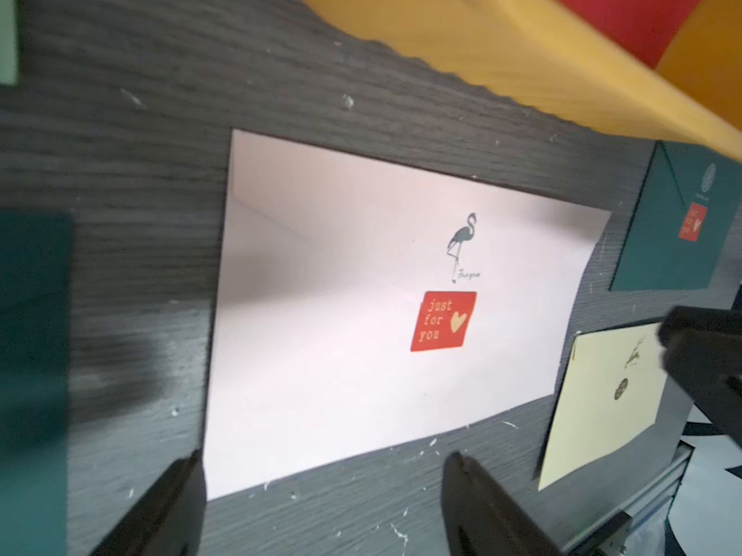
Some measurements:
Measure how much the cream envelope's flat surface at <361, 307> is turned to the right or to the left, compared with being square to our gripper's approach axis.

31 degrees right.

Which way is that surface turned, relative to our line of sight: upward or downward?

Down.

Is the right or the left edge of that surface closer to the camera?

Left.

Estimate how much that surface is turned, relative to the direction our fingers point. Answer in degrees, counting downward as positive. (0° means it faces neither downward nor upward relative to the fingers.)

-8

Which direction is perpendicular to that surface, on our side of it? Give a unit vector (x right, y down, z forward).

[0.62, 0.29, -0.73]

